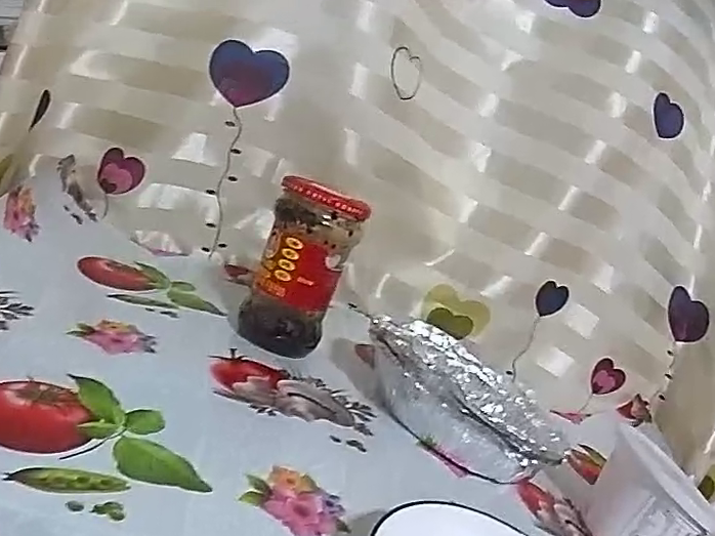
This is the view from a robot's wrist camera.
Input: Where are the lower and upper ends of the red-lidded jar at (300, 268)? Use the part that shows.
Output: (271, 351) and (328, 186)
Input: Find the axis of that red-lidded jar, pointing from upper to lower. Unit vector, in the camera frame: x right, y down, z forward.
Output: x=-0.37, y=0.91, z=0.18
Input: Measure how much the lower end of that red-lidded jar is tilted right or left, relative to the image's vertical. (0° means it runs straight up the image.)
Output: 19° left
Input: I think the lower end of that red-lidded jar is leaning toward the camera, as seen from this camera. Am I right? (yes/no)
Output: No
